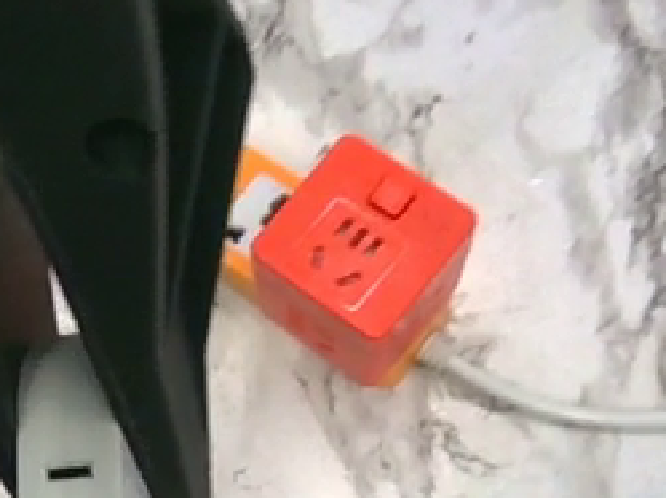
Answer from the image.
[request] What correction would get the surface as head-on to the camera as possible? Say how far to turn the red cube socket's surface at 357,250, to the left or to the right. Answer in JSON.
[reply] {"turn": "right", "degrees": 1}
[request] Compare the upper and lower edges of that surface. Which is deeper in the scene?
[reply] upper
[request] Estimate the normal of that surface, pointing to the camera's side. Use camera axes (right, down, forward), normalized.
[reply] x=-0.04, y=-0.41, z=-0.91
